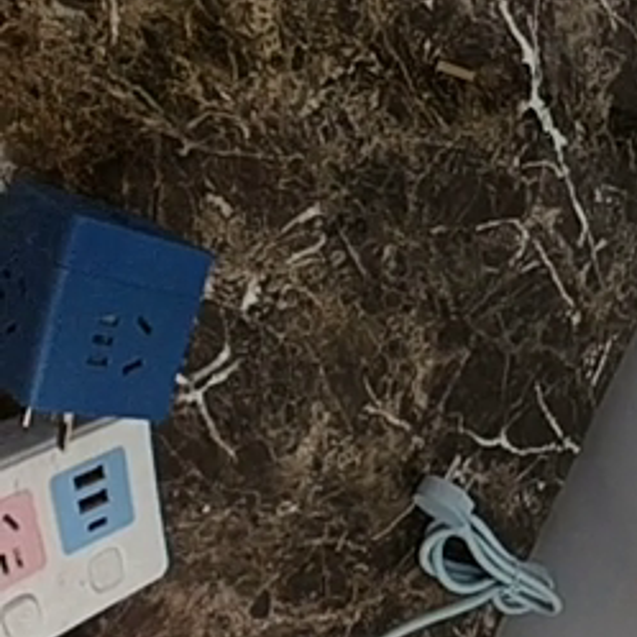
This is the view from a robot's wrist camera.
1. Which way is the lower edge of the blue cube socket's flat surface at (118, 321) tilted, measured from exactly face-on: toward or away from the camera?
Away.
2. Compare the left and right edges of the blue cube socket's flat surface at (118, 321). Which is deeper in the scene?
Right.
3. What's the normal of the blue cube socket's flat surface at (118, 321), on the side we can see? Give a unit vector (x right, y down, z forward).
(0.66, 0.31, -0.68)
